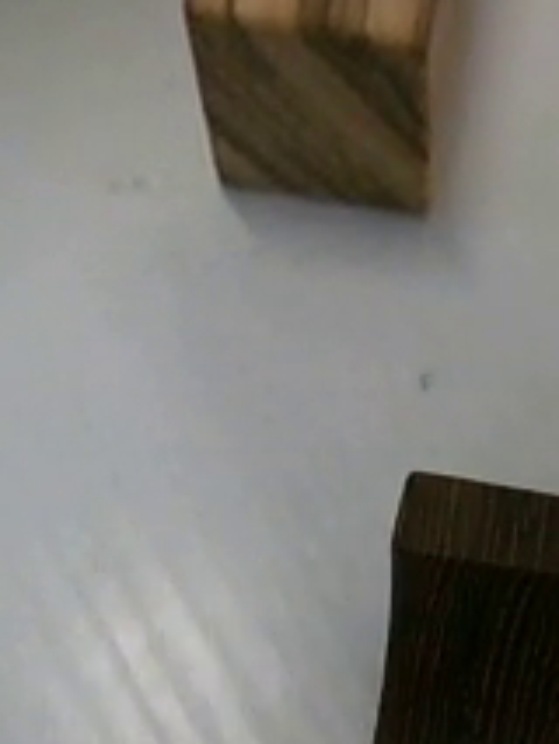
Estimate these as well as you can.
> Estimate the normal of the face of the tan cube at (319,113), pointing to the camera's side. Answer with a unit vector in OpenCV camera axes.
x=-0.22, y=0.81, z=-0.55
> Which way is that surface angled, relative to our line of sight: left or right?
left
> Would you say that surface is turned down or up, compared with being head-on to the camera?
down
